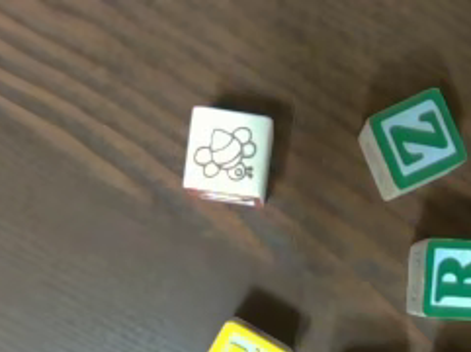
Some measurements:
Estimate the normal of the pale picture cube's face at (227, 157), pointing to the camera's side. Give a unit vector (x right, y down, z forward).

x=-0.08, y=-0.17, z=-0.98

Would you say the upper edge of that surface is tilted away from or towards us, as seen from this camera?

away from us

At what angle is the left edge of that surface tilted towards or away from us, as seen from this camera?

5 degrees away from us

